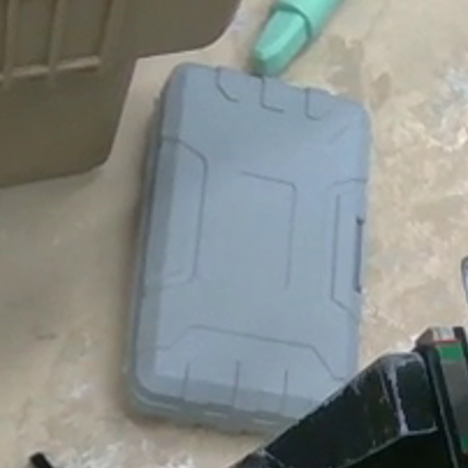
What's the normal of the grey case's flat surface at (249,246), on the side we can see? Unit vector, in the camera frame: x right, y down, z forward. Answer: (0.21, -0.49, -0.85)
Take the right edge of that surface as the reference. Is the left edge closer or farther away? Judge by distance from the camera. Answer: Closer
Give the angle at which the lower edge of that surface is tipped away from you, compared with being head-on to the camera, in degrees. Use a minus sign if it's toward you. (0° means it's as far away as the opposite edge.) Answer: -29
